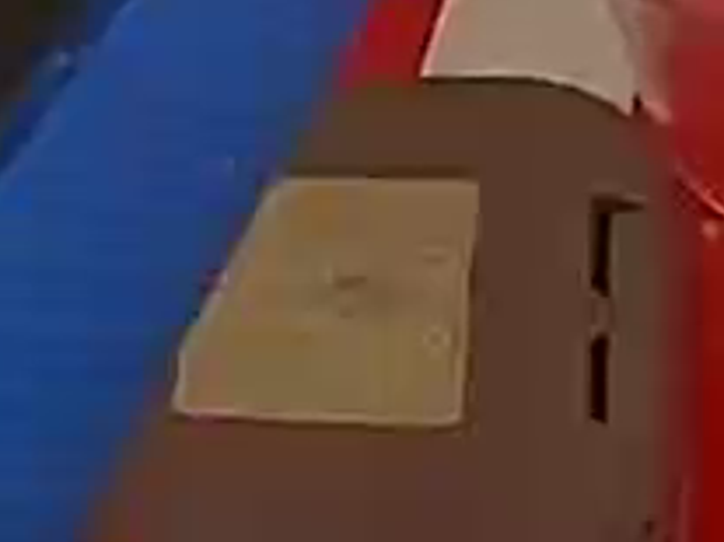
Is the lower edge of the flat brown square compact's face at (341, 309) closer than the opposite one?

Yes.

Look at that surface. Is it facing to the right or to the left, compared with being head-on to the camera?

Left.

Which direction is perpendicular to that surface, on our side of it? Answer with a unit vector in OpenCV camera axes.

x=-0.23, y=-0.50, z=-0.84

